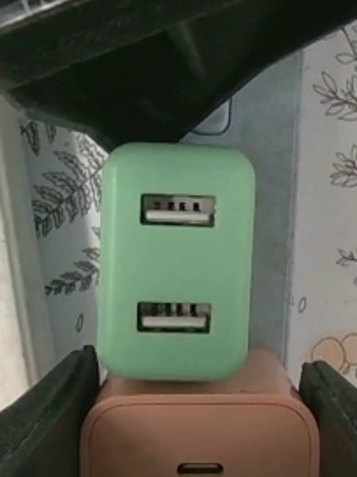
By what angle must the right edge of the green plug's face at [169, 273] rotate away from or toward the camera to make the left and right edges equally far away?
Turn it 1° away from the camera
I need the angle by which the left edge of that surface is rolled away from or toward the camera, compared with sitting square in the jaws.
3° toward
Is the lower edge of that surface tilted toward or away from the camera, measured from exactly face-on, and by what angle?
6° away
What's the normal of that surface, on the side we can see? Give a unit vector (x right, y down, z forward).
x=0.00, y=0.05, z=-1.00
